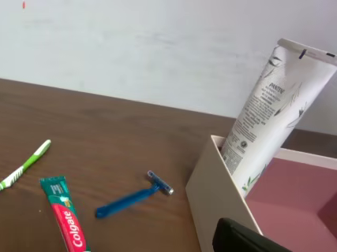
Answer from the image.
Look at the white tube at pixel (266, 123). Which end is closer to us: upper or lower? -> upper
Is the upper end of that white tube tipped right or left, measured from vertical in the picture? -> right
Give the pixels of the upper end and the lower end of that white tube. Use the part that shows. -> (314, 44) and (227, 188)
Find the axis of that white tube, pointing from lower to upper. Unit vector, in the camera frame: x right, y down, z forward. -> [0.35, -0.89, -0.30]
